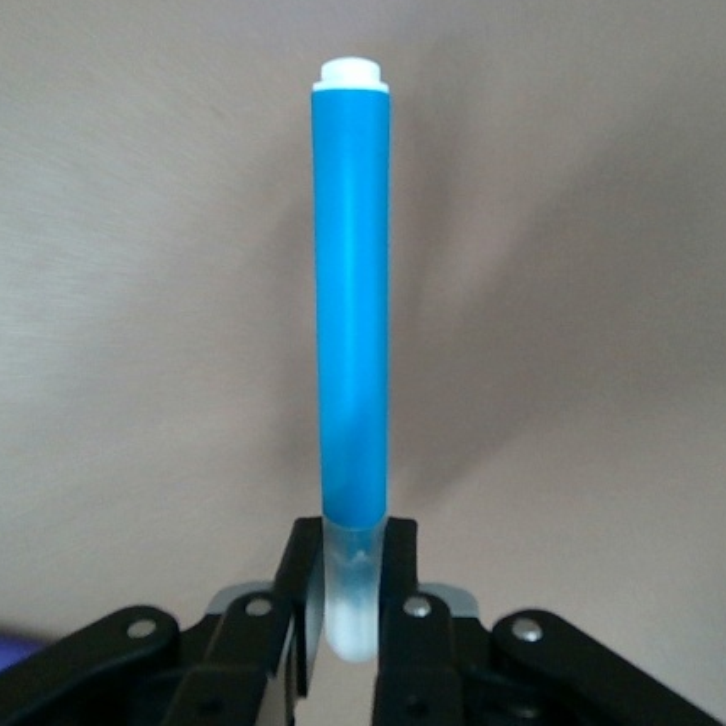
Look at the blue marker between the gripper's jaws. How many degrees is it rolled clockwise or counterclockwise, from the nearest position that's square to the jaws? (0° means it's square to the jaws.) CW by 2°
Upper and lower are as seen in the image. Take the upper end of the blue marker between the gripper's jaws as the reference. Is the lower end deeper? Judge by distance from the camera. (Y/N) Y
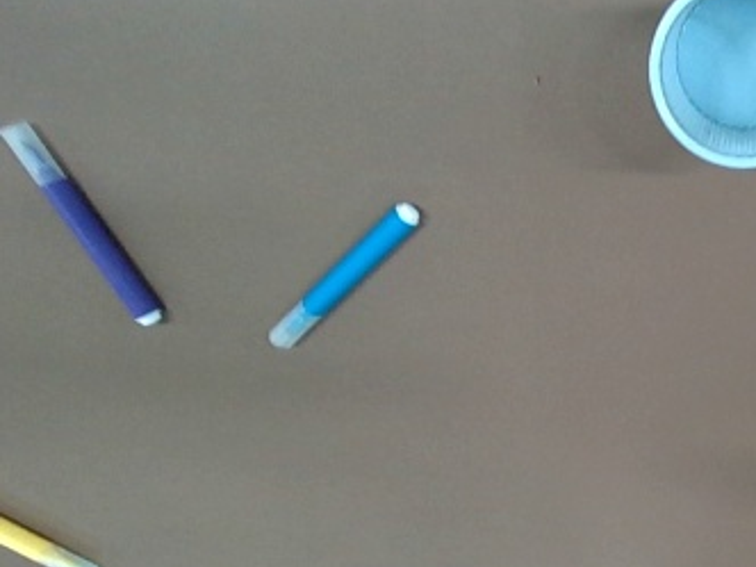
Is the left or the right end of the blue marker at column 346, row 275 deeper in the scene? left
